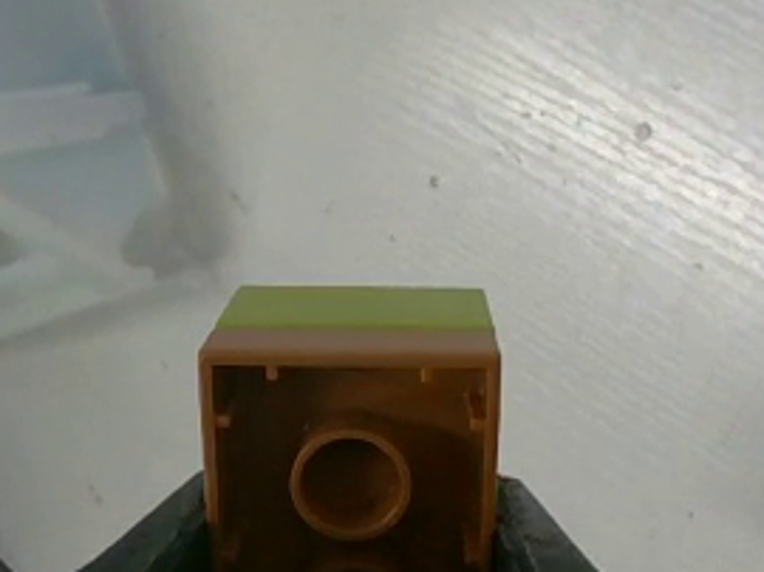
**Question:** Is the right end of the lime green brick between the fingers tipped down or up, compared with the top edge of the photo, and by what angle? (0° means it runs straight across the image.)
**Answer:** Down by 1 degree.

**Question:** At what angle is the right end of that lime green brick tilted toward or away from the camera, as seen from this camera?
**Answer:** Toward by 4 degrees.

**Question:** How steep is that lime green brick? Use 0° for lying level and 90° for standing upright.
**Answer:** 36 degrees.

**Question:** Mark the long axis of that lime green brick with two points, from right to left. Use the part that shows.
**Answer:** 491,312 and 219,309

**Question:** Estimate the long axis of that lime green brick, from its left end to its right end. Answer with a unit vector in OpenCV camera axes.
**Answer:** x=1.00, y=0.01, z=-0.04

